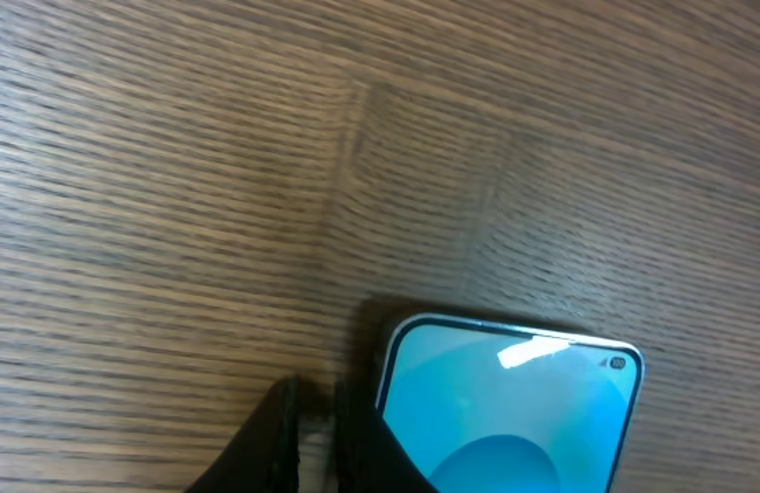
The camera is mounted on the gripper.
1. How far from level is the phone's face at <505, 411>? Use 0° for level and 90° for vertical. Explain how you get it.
Normal (right, down, forward): [0.32, 0.12, -0.94]
Up: [0.37, 0.11, -0.92]
Result: 3°
